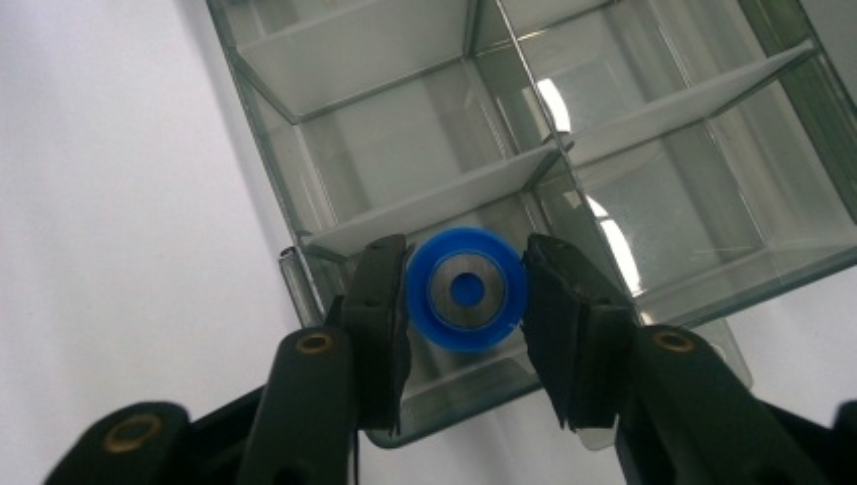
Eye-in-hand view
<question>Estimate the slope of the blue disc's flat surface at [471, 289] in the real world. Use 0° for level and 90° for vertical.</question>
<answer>10°</answer>
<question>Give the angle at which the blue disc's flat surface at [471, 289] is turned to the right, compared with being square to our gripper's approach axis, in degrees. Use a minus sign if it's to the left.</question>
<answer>0</answer>
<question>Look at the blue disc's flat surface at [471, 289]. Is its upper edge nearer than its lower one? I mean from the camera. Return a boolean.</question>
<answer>True</answer>
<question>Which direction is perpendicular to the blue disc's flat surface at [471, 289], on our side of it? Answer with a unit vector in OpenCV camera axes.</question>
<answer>[0.02, 0.07, -1.00]</answer>
